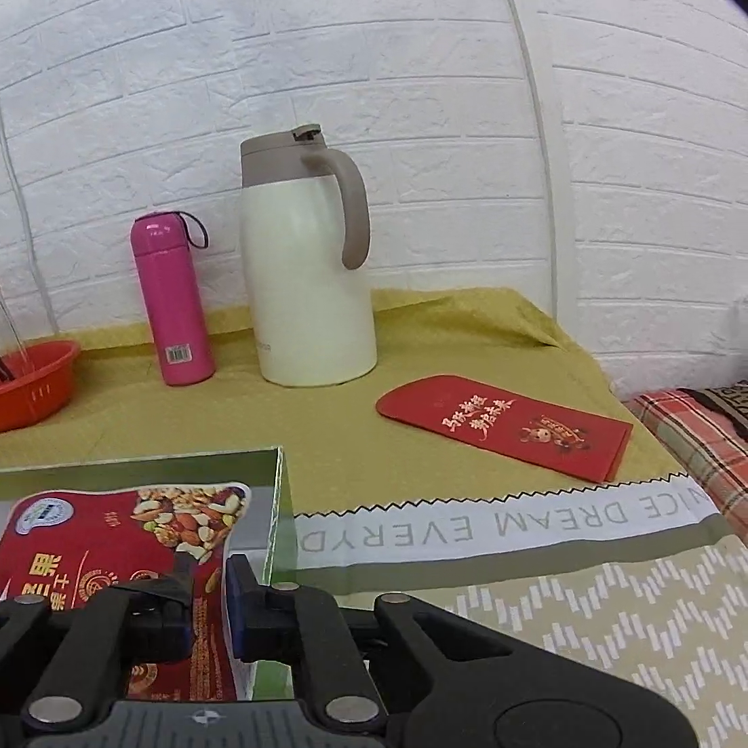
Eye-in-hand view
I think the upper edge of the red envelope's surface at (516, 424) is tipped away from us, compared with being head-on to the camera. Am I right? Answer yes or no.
yes
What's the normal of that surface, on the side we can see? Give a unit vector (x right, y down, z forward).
x=-0.08, y=-0.92, z=-0.38
